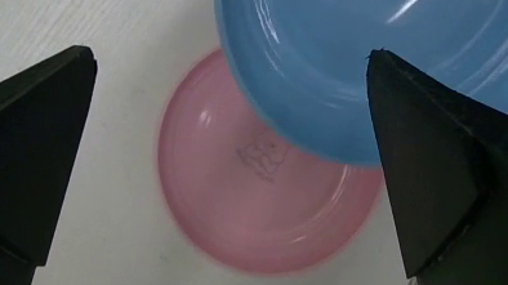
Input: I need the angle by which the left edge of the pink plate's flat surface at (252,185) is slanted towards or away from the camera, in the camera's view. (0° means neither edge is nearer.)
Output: 9° towards
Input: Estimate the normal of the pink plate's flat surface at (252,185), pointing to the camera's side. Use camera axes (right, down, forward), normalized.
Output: x=0.15, y=0.06, z=-0.99
